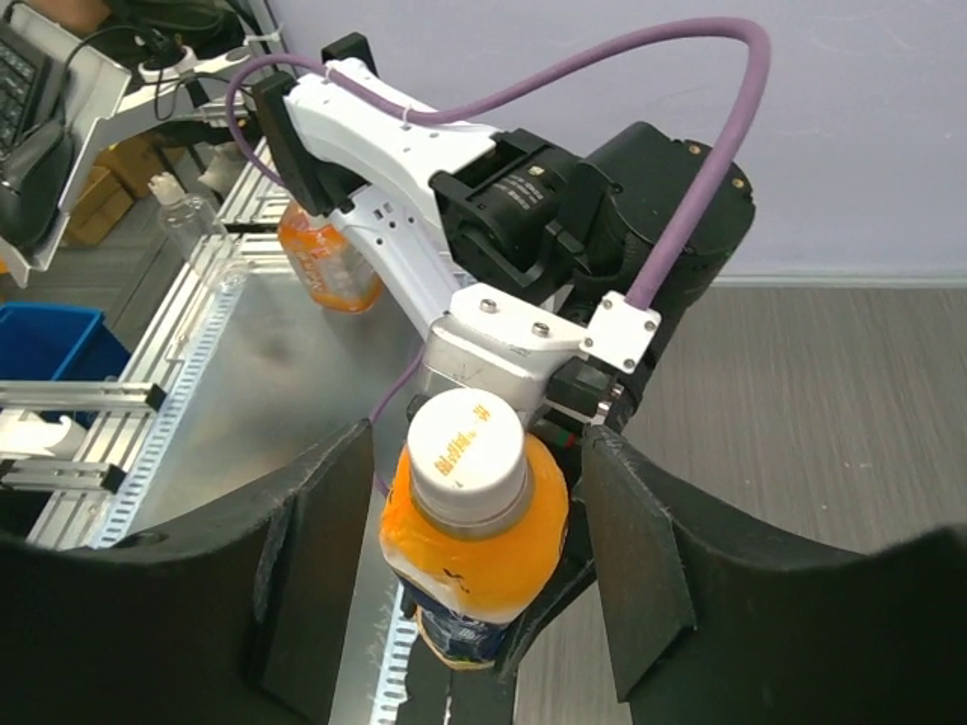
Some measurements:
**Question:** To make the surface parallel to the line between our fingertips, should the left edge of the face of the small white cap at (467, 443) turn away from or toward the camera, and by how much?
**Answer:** turn it 2° away from the camera

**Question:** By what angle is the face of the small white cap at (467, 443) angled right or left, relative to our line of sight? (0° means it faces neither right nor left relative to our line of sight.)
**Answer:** 1° right

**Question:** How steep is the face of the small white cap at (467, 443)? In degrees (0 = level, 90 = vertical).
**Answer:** 11°

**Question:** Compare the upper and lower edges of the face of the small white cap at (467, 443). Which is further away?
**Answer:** the upper edge

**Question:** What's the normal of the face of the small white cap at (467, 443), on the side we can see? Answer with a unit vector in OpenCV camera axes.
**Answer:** x=0.03, y=-0.51, z=-0.86

